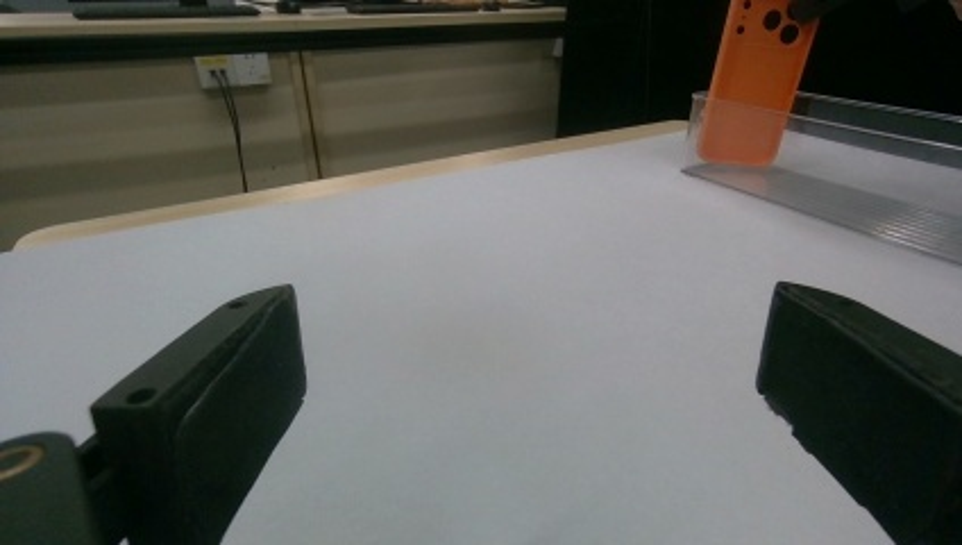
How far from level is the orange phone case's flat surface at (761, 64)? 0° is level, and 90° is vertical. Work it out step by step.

Normal (right, down, forward): (-0.28, 0.38, -0.88)
Up: (0.02, -0.85, -0.52)
Result: 83°

